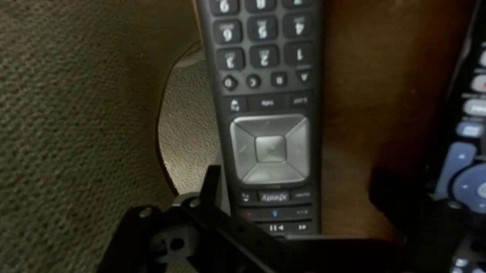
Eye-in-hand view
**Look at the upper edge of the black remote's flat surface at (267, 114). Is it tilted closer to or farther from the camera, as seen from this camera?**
closer

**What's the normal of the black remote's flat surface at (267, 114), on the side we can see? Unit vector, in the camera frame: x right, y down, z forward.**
(-0.05, 0.35, -0.93)

